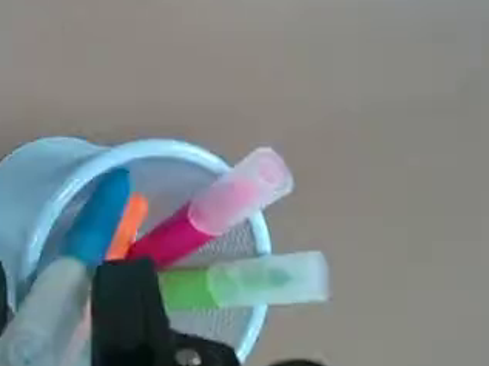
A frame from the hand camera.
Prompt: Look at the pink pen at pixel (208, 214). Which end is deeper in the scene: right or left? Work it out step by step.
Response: Ends: left (133, 265); right (284, 163)
Axis, right to left (right, down, forward): (-0.73, 0.52, 0.43)
Result: Left

